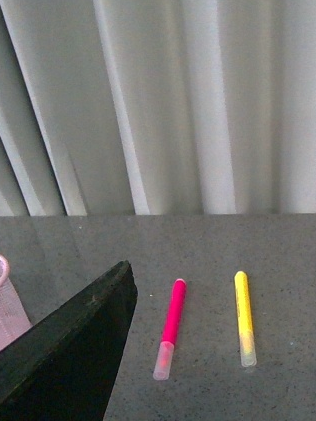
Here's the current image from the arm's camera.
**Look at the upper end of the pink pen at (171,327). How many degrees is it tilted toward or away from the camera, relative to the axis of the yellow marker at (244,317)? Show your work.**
Ends: upper (181,279); lower (159,380)
Axis, lower to upper (right, down, forward): x=0.21, y=-0.62, z=0.76
Other ends: upper (240,271); lower (249,366)
Other axis, lower to upper: x=0.10, y=-0.57, z=0.82
Result: 5 degrees toward the camera

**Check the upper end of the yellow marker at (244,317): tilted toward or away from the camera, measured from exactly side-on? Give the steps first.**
Ends: upper (240,271); lower (249,366)
Axis, lower to upper (right, down, forward): x=0.10, y=-0.57, z=0.82
Result: away from the camera

